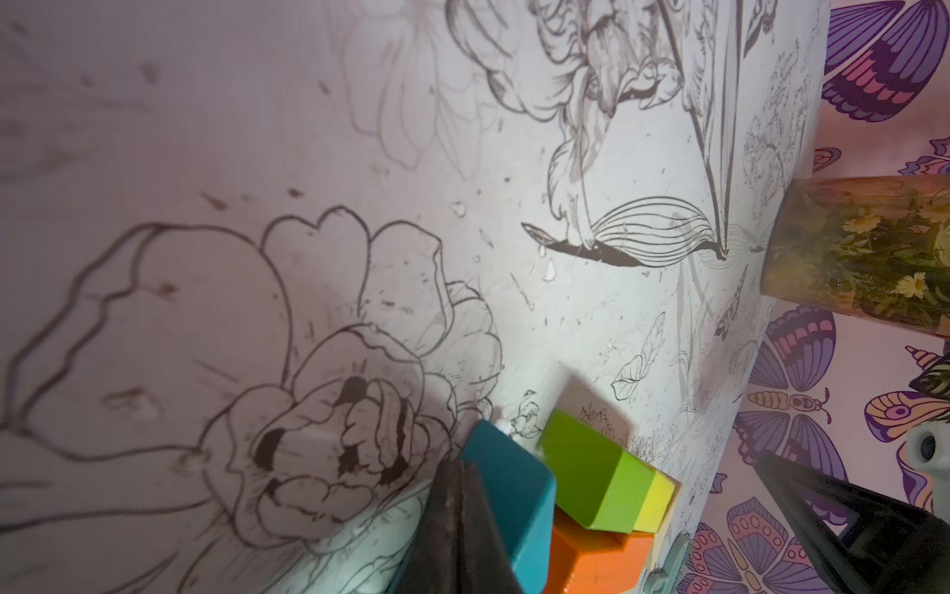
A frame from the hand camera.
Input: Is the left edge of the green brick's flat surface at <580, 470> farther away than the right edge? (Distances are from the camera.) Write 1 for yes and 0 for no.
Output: 1
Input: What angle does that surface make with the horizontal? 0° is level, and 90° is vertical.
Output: 89 degrees.
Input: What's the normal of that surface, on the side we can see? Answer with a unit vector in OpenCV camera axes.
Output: (-0.54, -0.46, -0.70)
